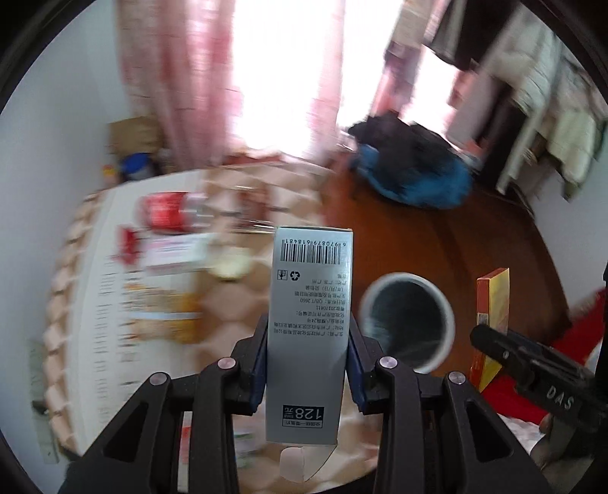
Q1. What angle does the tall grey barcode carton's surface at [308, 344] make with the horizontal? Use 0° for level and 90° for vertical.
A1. 23°

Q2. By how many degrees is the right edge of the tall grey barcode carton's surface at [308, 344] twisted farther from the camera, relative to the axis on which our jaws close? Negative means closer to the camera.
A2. -2

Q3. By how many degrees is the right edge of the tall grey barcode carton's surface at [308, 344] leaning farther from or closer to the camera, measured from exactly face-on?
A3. closer by 1°

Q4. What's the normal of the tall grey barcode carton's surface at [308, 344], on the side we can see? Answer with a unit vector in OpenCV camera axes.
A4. [-0.03, -0.16, -0.99]

